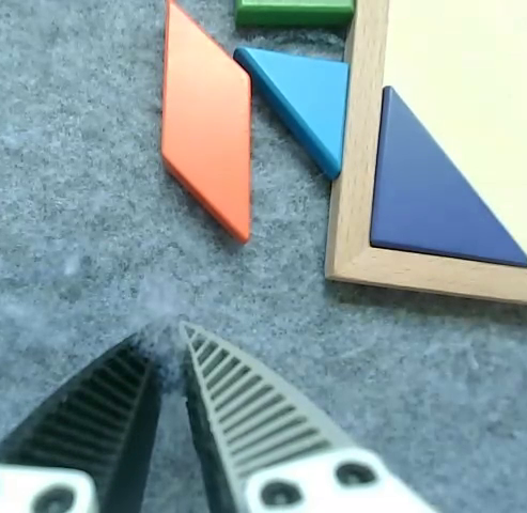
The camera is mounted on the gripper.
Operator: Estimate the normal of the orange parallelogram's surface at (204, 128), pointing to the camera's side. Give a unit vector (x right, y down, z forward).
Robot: [0.16, -0.15, -0.98]
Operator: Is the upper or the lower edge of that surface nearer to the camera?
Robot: Lower
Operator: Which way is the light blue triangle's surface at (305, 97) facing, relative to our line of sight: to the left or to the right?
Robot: Right
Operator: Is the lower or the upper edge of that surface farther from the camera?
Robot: Upper
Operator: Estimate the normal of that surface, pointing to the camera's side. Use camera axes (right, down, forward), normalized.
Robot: [0.18, -0.15, -0.97]
